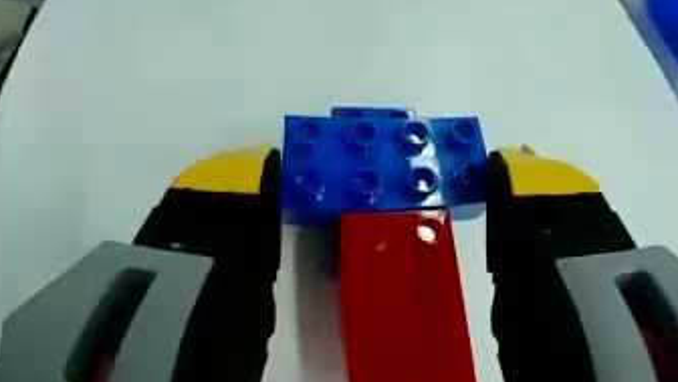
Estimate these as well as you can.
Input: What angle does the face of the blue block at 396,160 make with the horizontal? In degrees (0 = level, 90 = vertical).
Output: 3°.
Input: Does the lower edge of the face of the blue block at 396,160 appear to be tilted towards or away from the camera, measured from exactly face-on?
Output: Towards.
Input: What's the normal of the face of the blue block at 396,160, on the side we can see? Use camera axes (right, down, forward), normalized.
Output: x=0.01, y=-0.33, z=-0.95
